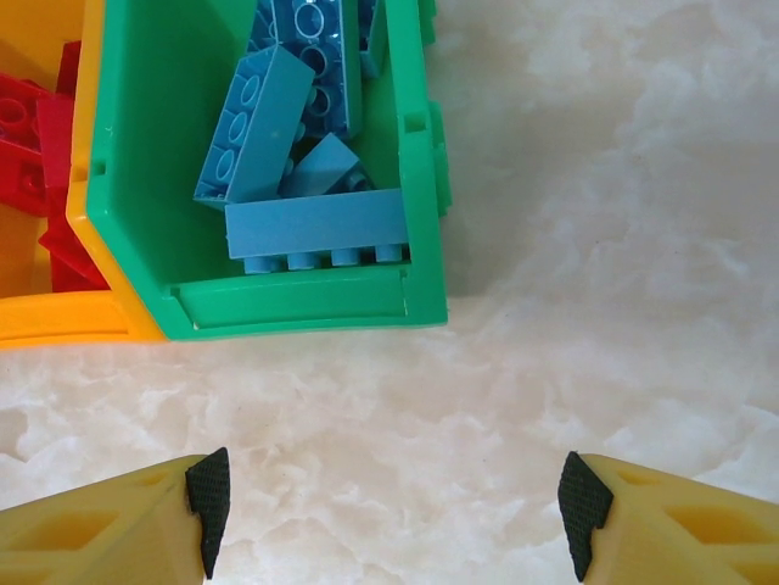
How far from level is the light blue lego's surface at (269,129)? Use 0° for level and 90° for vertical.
62 deg

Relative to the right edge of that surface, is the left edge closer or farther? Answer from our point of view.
closer

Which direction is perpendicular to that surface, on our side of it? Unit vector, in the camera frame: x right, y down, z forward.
x=0.71, y=0.17, z=-0.69

